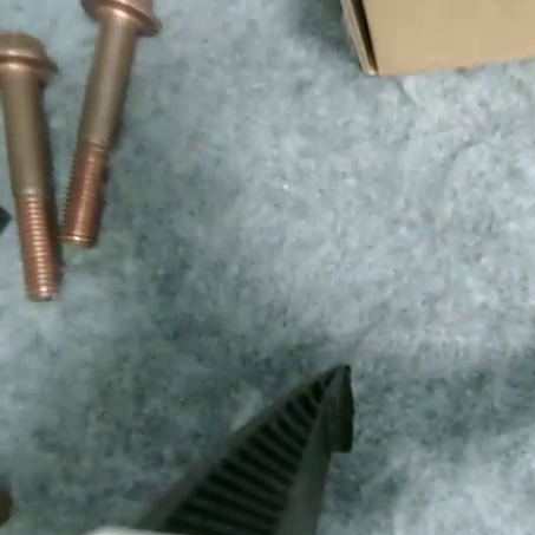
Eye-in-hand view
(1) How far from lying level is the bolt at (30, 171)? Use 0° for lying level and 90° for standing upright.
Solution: 4 degrees
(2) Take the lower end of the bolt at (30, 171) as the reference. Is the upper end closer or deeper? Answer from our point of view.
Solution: deeper
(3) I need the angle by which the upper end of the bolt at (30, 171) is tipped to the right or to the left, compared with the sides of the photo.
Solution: 5 degrees left
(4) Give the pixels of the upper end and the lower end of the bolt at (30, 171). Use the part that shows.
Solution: (18, 33) and (43, 299)
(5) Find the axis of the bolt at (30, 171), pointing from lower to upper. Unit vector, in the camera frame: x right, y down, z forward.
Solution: [-0.13, -0.98, 0.13]
